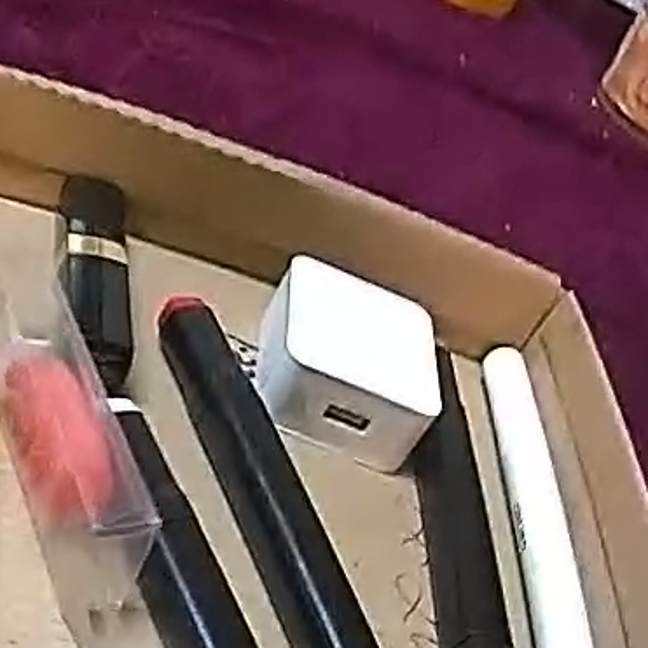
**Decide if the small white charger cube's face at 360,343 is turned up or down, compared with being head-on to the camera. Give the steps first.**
Normal (right, down, forward): [0.45, -0.68, -0.57]
Result: Up

